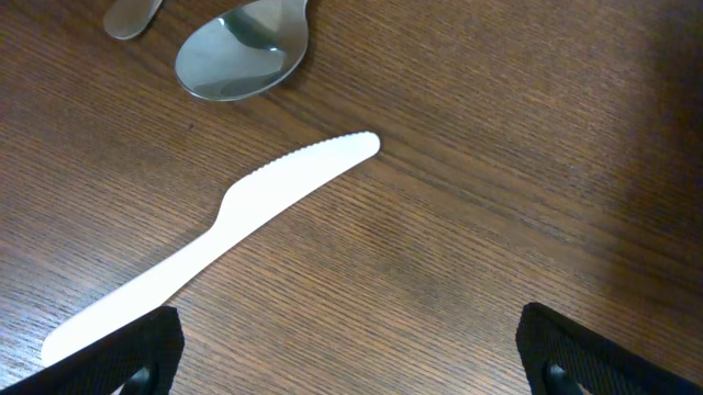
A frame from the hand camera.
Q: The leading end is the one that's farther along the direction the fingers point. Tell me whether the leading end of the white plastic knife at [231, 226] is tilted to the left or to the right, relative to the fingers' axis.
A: To the right
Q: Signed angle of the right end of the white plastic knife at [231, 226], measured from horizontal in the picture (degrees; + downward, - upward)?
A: -37
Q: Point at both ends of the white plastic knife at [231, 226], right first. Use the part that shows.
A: [368, 123] and [44, 365]
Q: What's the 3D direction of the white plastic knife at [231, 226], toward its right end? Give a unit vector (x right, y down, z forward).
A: [0.80, -0.60, 0.02]
